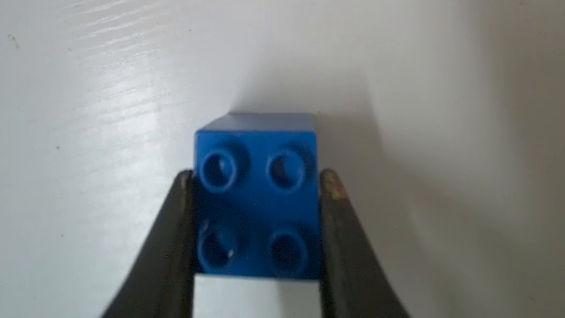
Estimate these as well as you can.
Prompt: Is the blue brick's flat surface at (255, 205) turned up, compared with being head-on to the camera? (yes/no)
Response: No.

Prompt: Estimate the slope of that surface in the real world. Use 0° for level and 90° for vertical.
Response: 2°.

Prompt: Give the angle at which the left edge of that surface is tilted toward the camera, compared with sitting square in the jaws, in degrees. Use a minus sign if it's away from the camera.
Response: -4

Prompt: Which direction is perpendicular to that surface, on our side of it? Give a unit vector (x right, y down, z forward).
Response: [-0.01, 0.19, -0.98]

